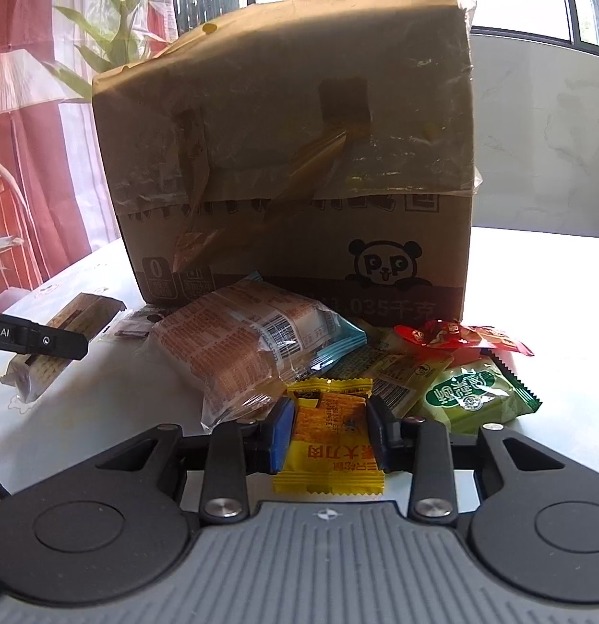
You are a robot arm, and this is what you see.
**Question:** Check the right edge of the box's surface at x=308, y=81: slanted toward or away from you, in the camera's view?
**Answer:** toward

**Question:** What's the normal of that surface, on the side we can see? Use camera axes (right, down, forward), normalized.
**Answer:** (-0.35, 0.55, -0.75)

